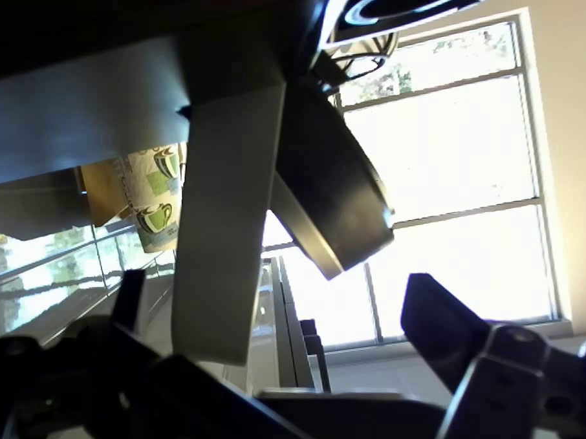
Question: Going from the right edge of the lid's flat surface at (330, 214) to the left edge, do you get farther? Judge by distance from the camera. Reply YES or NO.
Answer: NO

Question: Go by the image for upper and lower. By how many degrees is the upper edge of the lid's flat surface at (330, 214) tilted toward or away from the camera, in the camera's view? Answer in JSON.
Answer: {"direction": "toward", "degrees": 20}

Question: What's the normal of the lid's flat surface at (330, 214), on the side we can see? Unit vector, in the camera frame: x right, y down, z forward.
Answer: x=0.20, y=0.35, z=-0.92

